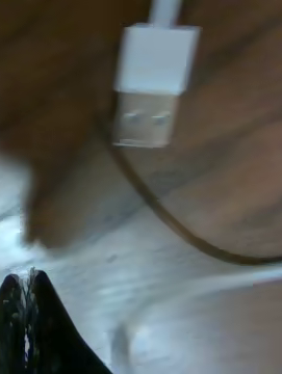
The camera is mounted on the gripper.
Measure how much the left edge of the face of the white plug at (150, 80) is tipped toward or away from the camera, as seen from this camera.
8 degrees toward the camera
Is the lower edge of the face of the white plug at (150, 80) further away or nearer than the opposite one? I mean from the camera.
further away
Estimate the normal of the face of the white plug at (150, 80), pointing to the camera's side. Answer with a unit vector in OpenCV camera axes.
x=0.09, y=0.49, z=-0.87
